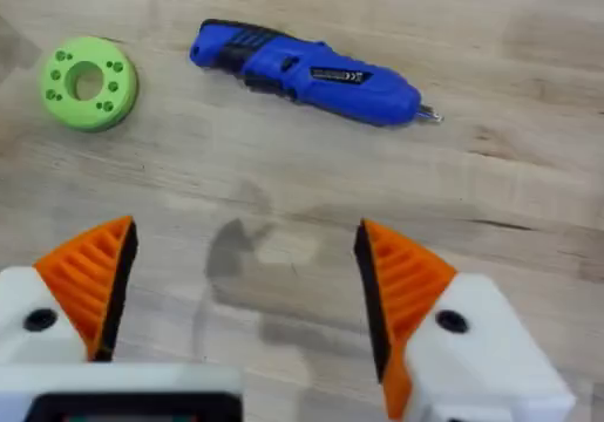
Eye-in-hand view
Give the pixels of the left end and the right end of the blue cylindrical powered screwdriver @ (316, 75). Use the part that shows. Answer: (195, 31) and (441, 120)
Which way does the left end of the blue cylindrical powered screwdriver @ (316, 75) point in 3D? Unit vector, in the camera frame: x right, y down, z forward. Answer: (-0.92, -0.39, 0.00)
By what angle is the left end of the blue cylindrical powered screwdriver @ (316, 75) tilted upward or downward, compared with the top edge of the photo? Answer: 20° upward
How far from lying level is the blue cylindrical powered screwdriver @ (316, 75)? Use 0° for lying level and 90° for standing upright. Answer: 3°
